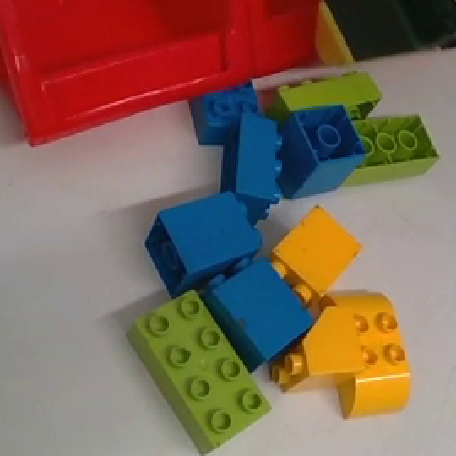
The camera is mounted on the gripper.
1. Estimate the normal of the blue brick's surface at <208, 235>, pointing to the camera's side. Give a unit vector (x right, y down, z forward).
(0.29, -0.46, -0.84)
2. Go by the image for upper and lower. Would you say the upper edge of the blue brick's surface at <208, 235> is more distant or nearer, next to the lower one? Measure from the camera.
more distant
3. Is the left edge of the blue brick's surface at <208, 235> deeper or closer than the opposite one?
closer
